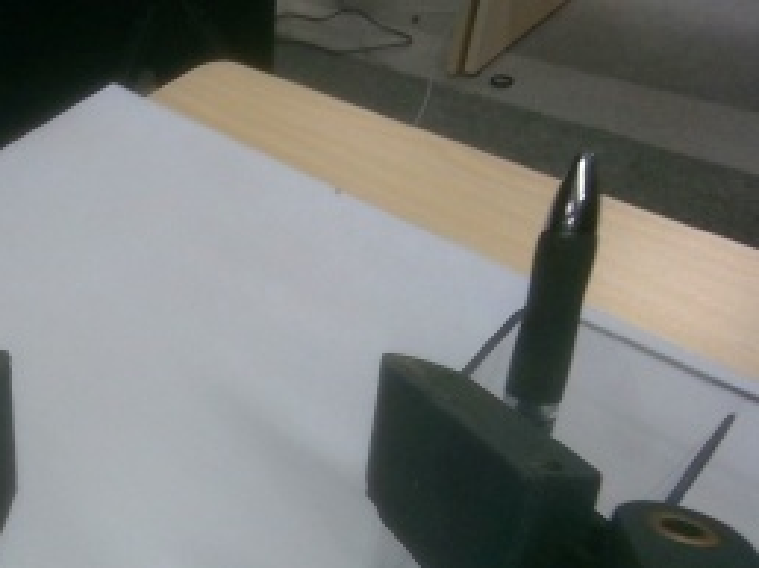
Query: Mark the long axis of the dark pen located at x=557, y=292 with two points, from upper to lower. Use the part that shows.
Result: x=587, y=154 and x=528, y=420
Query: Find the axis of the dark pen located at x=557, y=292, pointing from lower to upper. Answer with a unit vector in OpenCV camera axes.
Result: x=0.09, y=-0.97, z=-0.24
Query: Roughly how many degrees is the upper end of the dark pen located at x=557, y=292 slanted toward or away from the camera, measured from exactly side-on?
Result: toward by 14 degrees
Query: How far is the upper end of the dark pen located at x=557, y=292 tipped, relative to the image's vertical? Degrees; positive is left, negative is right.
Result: -13
